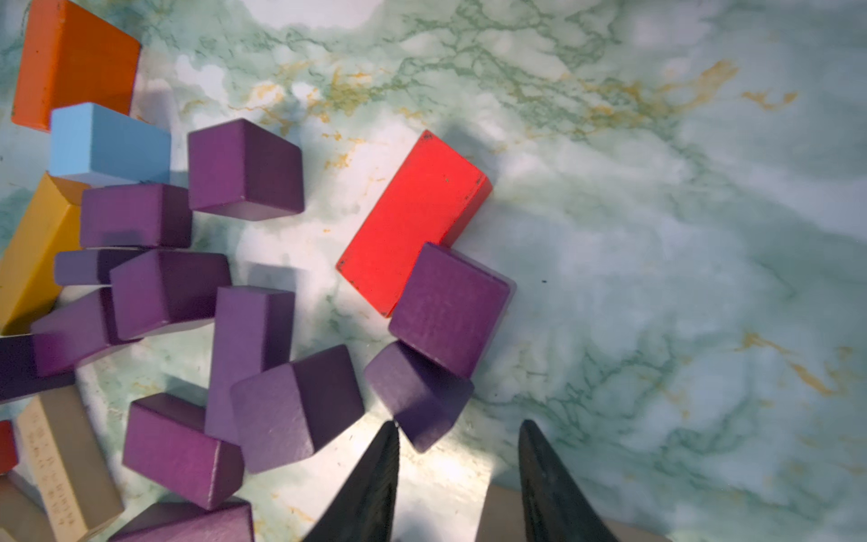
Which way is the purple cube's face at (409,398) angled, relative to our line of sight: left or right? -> Left
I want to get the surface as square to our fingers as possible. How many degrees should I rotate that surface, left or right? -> Turn it 18° right
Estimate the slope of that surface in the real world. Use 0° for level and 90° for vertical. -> 2°
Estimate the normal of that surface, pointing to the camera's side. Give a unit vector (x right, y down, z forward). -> [-0.33, -0.04, -0.94]
